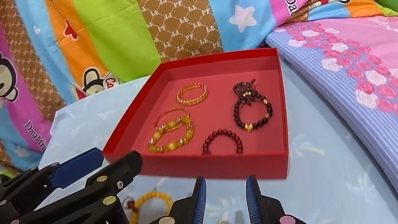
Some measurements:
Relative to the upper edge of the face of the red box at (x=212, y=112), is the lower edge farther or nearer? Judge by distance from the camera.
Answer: nearer
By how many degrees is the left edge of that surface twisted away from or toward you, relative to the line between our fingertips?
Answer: away from me by 12°
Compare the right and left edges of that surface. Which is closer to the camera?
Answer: the right edge
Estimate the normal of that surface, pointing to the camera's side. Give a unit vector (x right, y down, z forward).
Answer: (-0.29, -0.74, -0.61)
